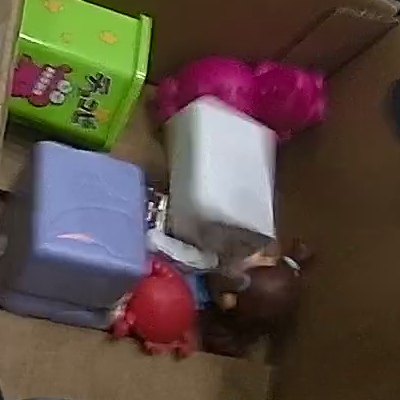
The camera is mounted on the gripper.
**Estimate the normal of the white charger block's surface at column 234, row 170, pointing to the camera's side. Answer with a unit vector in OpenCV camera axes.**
(0.50, -0.46, -0.74)

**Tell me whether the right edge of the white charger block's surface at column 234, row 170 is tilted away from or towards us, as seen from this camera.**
Away from us

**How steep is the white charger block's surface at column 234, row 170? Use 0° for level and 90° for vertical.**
7°

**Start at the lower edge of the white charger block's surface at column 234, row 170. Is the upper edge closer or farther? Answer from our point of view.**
Farther

